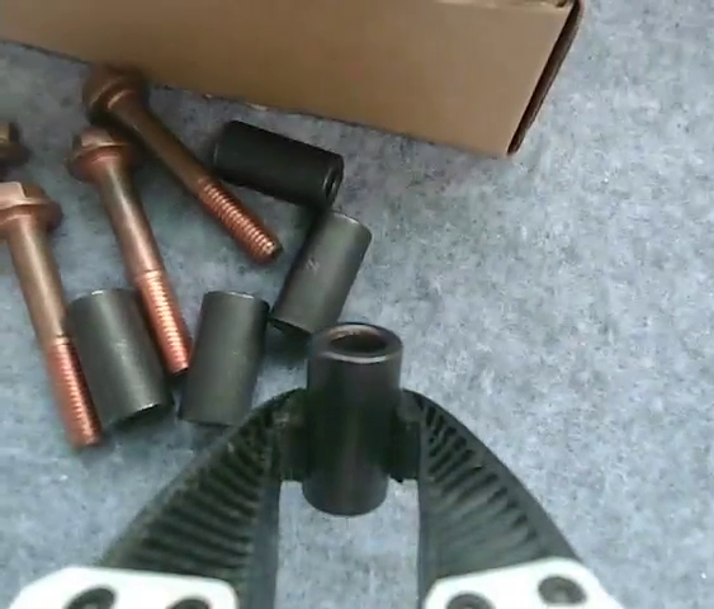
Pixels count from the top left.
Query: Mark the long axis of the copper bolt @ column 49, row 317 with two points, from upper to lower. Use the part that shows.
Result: column 15, row 182 and column 82, row 447
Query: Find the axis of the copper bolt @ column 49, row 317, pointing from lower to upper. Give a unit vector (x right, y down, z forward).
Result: (-0.33, -0.92, 0.21)
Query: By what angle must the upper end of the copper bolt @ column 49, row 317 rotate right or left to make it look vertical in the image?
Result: turn it 14 degrees right
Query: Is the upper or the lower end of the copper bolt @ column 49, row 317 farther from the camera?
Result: the upper end
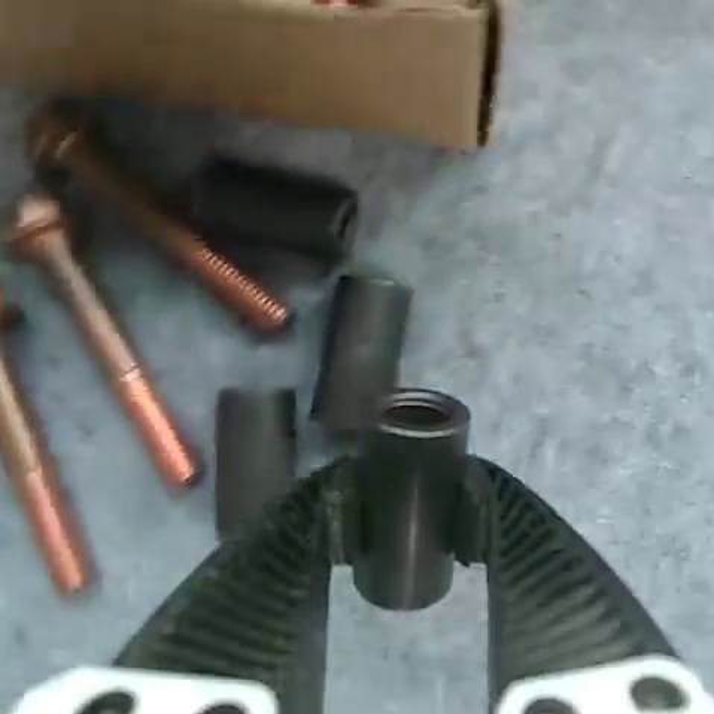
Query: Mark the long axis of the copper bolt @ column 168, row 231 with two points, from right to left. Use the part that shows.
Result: column 282, row 329 and column 35, row 115
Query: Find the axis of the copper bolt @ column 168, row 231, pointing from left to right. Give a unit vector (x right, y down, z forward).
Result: (0.75, 0.66, -0.09)
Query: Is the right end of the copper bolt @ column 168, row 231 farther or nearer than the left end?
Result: nearer
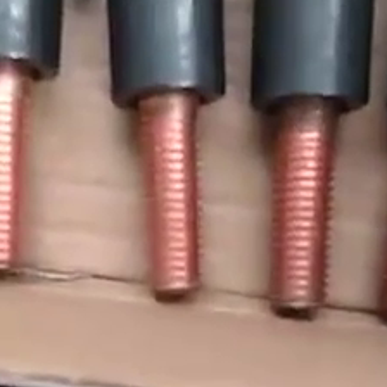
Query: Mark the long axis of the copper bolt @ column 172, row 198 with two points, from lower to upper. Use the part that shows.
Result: column 177, row 299 and column 167, row 92
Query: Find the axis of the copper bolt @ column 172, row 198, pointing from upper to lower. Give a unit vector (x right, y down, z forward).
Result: (0.05, 1.00, 0.00)
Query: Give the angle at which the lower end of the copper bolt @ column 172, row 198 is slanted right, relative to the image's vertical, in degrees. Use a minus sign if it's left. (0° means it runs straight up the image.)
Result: 3
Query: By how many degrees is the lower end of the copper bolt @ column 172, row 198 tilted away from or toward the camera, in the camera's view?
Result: 0 degrees
